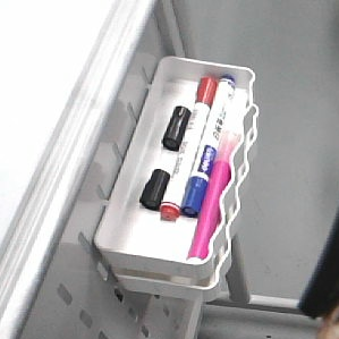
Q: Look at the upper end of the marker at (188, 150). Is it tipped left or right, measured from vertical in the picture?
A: Right.
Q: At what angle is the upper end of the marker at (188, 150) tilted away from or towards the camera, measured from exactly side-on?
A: 38° away.
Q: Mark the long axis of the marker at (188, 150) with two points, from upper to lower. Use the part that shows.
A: (212, 78) and (165, 219)
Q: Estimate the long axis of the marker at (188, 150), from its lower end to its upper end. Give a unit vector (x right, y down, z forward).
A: [0.28, -0.78, 0.57]
